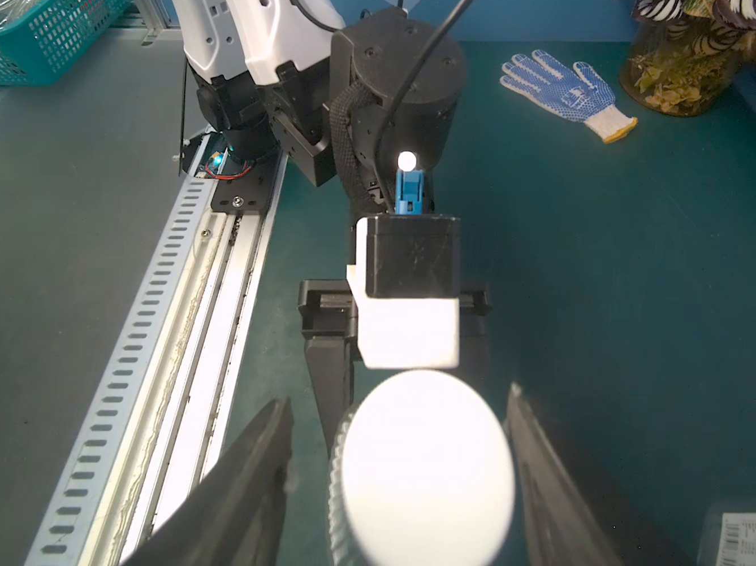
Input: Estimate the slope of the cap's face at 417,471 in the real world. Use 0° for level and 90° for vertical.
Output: 3°
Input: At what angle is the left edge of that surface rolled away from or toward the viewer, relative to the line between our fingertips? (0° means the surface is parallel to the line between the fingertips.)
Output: away by 1°
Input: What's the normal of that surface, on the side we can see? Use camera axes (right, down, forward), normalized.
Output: (-0.05, -0.48, -0.87)
